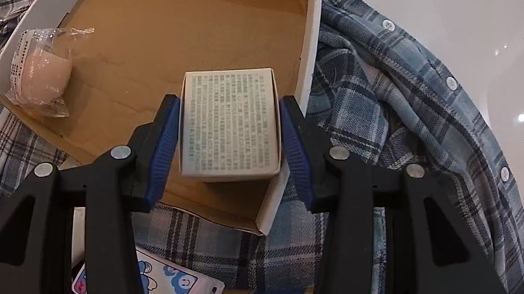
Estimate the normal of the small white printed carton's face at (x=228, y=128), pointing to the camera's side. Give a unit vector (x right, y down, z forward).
x=0.05, y=-0.11, z=-0.99
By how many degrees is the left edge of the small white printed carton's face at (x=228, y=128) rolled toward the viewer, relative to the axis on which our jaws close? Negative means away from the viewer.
-5
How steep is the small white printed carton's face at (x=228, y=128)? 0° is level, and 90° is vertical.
5 degrees
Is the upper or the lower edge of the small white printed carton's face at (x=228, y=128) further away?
the upper edge
